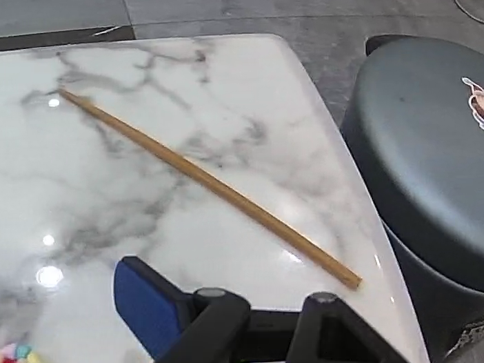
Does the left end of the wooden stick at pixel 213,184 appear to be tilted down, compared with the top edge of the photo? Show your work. Ends: left 59,89; right 360,285
Result: No.
